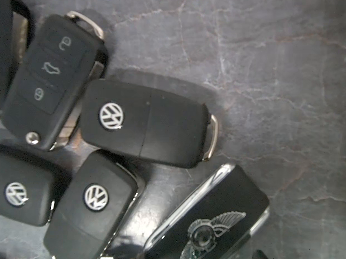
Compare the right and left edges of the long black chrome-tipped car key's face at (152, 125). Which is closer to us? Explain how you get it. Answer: Normal (right, down, forward): (-0.19, 0.00, -0.98)
Result: right
